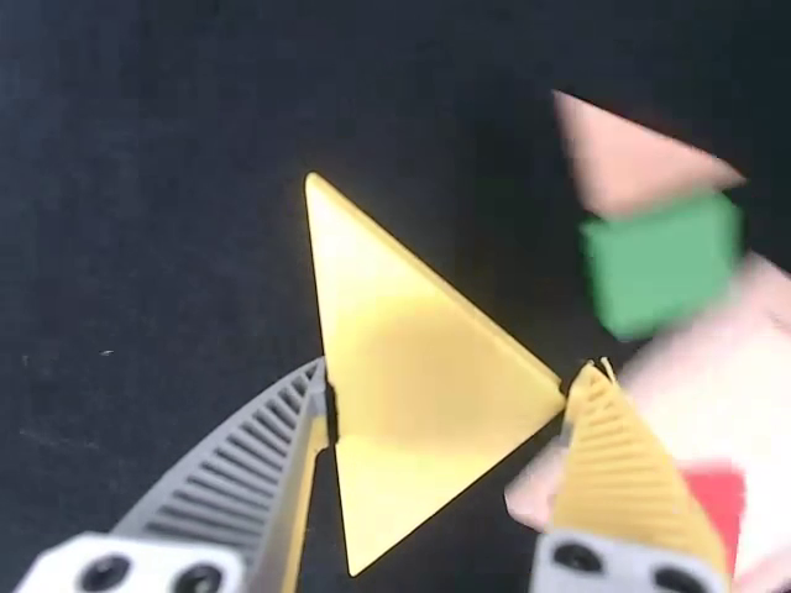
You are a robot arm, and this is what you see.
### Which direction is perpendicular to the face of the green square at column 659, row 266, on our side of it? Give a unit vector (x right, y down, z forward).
x=-0.02, y=0.45, z=-0.89

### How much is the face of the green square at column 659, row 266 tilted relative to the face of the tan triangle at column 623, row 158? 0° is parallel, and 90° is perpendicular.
1°

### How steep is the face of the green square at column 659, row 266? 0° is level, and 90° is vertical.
2°

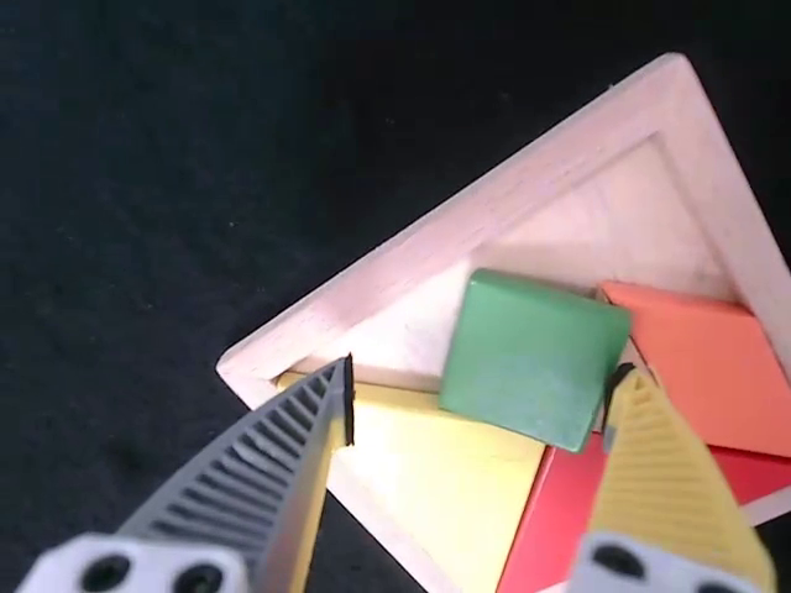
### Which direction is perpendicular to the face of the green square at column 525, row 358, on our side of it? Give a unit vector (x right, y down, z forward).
x=-0.16, y=0.34, z=-0.93

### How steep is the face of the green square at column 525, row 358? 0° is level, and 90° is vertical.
9°

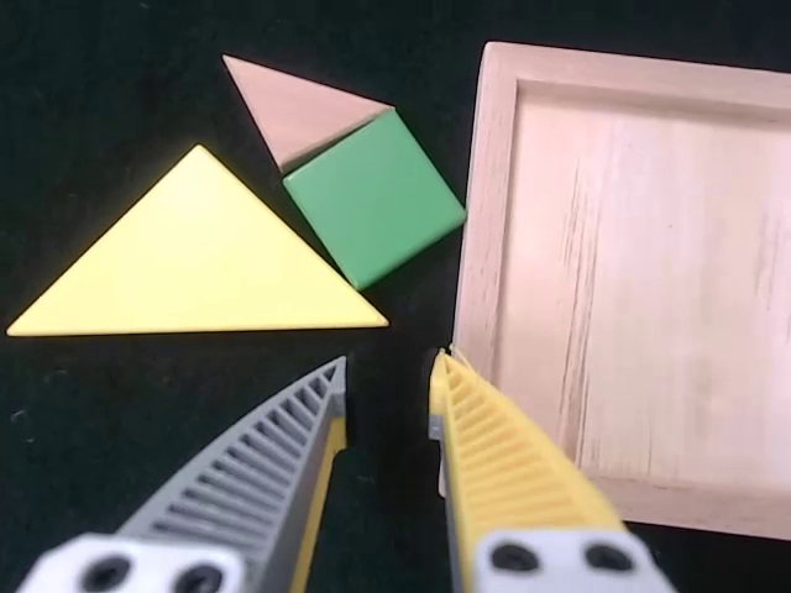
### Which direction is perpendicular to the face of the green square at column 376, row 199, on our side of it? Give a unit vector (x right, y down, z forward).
x=0.01, y=-0.14, z=-0.99

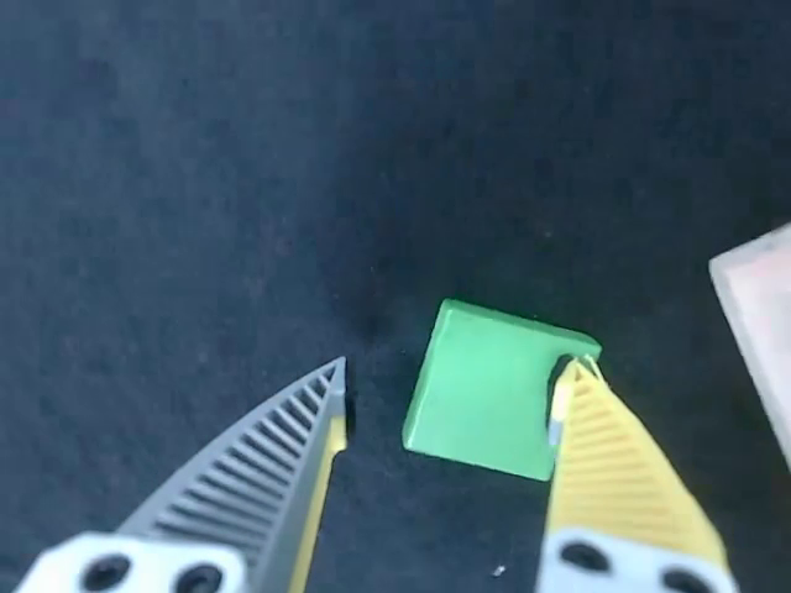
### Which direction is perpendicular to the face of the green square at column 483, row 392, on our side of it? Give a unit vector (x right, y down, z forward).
x=-0.06, y=0.21, z=-0.98

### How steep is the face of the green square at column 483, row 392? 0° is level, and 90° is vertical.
5°

